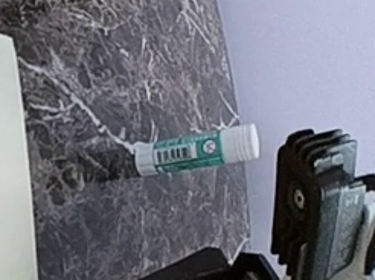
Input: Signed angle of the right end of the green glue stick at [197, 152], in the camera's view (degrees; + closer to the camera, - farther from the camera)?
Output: 16
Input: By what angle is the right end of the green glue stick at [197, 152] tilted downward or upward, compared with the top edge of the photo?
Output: Upward by 10°
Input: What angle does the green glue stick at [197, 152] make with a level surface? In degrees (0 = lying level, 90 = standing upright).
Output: 90°
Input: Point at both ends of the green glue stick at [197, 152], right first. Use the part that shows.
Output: [258, 140] and [135, 162]
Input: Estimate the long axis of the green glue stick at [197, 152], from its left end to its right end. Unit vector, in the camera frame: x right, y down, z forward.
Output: x=0.94, y=-0.16, z=-0.29
